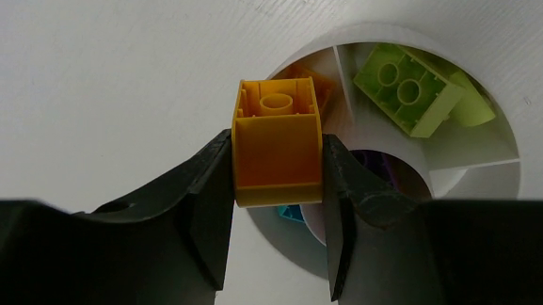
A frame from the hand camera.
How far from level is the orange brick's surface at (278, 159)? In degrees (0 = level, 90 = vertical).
26°
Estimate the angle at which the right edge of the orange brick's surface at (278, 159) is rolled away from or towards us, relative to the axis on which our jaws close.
away by 1°
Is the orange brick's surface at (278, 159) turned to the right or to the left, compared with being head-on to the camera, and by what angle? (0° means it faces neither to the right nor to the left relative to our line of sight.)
left by 2°
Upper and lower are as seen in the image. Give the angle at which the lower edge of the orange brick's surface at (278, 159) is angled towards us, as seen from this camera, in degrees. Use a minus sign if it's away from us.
-5
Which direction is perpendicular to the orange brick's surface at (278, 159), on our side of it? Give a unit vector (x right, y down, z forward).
[-0.05, 0.07, -1.00]
